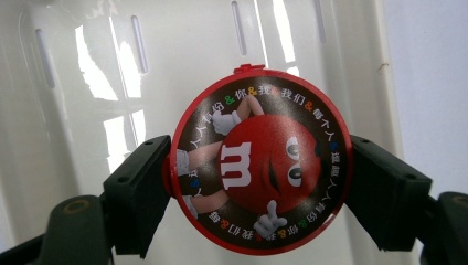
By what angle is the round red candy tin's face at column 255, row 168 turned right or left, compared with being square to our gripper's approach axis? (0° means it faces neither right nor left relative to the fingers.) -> left by 1 degree
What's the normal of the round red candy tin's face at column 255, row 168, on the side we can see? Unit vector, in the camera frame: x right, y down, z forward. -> (-0.01, 0.06, -1.00)
